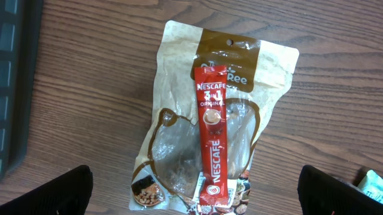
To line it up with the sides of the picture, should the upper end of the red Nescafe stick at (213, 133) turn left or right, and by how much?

turn it 3° right

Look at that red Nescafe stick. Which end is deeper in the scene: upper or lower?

lower

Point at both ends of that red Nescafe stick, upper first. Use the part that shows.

(210, 66) and (216, 205)

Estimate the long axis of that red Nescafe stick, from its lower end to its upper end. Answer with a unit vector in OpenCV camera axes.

[-0.06, -0.99, -0.12]

